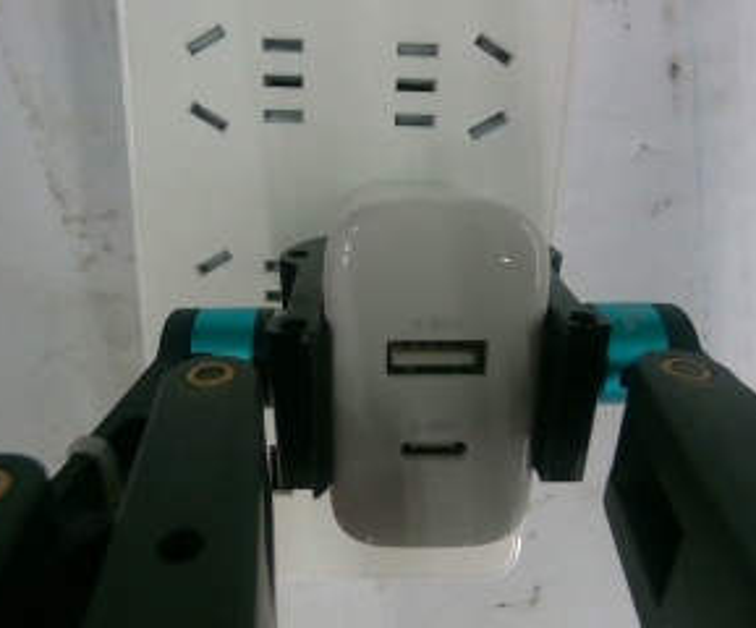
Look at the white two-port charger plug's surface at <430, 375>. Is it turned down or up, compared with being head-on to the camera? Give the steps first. Normal (right, down, forward): x=0.03, y=0.24, z=-0.97
Result: down
